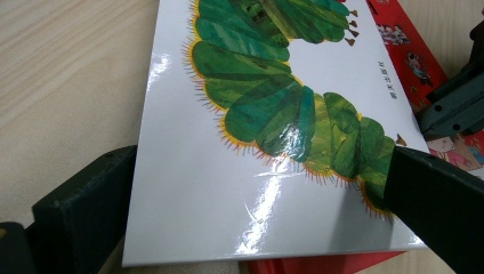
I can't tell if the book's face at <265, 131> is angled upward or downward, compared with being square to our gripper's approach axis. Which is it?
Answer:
Up
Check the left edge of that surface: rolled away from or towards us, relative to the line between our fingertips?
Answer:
Towards
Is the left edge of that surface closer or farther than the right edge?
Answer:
Closer
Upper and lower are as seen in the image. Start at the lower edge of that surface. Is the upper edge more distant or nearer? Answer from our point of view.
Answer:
More distant
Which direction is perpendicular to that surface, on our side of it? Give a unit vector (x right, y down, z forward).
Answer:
x=0.28, y=-0.41, z=-0.86
